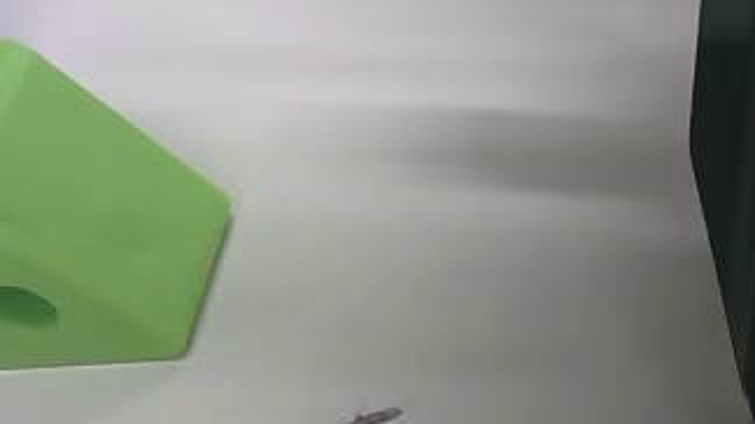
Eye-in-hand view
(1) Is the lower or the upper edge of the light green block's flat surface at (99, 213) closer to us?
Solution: The lower edge
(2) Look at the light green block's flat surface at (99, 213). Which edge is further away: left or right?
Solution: The right edge
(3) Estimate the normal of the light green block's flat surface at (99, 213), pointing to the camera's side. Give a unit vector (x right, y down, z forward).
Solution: (0.72, -0.42, -0.55)
